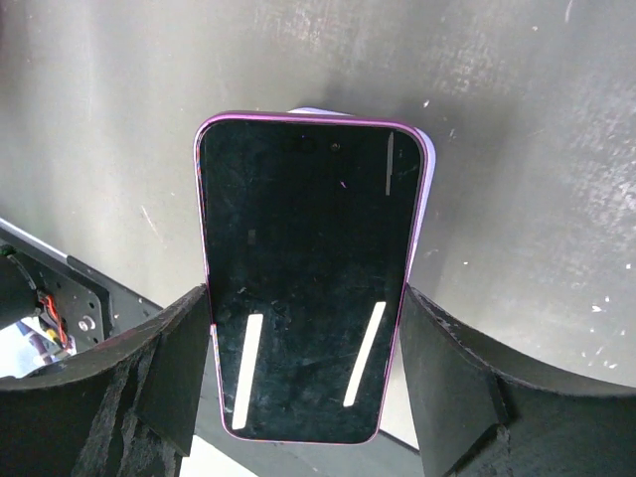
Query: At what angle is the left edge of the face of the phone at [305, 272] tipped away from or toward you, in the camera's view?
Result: 4° away
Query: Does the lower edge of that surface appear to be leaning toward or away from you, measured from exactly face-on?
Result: Away
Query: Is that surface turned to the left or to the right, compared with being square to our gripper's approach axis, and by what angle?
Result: 3° left
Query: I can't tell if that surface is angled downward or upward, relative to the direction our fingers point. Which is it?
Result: Up
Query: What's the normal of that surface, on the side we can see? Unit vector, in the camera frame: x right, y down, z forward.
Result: x=-0.03, y=0.41, z=-0.91
